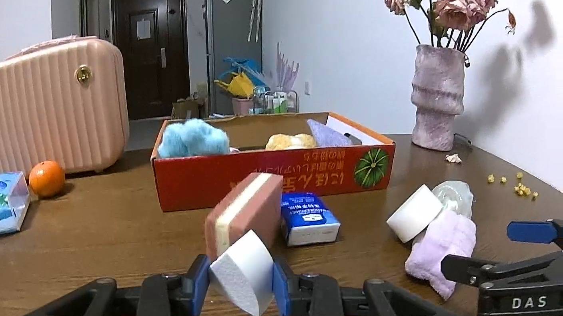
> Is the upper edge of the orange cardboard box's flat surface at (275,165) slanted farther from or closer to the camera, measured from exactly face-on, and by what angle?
25 degrees closer
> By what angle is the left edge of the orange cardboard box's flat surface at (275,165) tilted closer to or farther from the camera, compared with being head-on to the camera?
17 degrees closer
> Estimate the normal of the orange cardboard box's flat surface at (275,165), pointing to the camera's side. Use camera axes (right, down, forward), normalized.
x=0.29, y=0.39, z=-0.88
